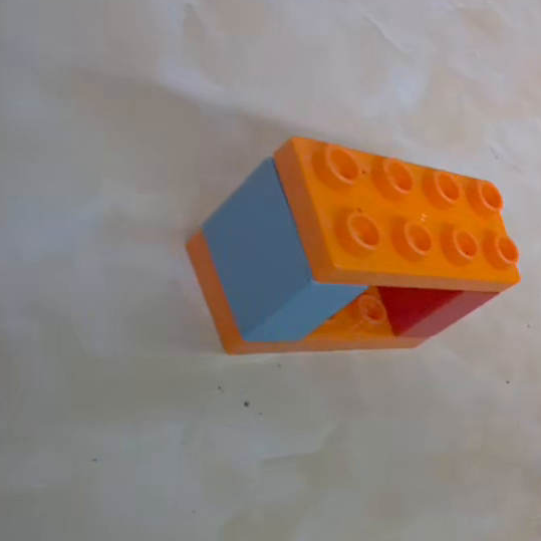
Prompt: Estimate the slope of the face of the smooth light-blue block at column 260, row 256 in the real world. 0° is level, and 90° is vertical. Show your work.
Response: Normal (right, down, forward): [-0.86, 0.02, -0.51]
Up: [0.44, -0.44, -0.78]
Result: 90 deg.

